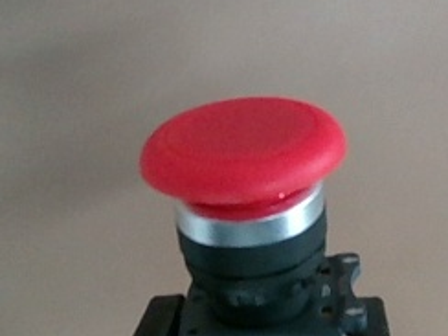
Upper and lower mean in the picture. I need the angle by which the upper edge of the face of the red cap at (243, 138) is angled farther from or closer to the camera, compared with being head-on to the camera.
63° farther
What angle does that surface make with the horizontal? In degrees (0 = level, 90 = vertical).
89°
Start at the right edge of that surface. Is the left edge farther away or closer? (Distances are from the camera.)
Farther away
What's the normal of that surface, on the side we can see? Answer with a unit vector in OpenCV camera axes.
(-0.11, -0.87, -0.49)
